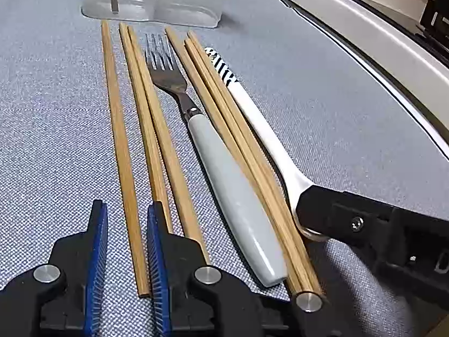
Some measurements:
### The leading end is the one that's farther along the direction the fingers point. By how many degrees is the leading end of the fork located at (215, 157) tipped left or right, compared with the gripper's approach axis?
left by 11°

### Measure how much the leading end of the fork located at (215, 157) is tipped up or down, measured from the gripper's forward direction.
up by 22°

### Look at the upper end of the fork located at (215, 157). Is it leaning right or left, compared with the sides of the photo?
left

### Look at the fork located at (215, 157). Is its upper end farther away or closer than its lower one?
farther away

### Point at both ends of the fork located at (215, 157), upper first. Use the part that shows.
(145, 36) and (278, 282)

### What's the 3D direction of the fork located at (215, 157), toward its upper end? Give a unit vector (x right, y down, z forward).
[-0.38, -0.68, 0.62]

